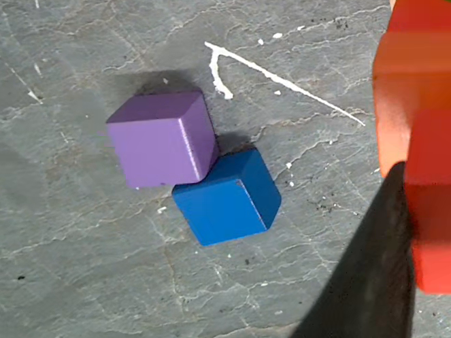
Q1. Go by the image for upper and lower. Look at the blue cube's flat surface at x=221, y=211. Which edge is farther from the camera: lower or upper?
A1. Lower

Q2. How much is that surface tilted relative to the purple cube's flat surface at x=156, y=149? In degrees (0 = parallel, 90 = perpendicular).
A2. 1°

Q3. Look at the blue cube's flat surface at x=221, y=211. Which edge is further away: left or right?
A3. Left

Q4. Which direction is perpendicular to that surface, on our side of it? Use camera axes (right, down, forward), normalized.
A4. x=-0.36, y=0.67, z=-0.65

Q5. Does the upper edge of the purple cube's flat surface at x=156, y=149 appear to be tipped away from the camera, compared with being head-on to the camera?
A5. No

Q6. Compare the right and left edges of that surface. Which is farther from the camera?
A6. Left

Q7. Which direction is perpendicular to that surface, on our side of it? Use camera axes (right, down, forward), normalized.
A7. x=-0.37, y=0.67, z=-0.64

